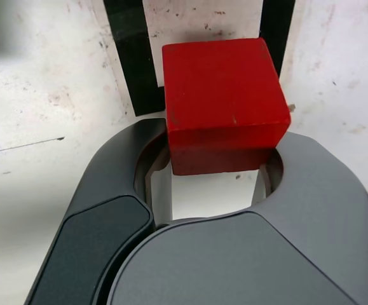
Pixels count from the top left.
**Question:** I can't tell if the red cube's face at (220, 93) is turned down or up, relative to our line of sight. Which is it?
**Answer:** up

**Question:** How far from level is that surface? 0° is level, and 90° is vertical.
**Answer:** 76°

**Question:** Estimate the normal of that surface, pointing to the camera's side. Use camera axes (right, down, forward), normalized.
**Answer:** x=-0.01, y=-0.49, z=-0.87

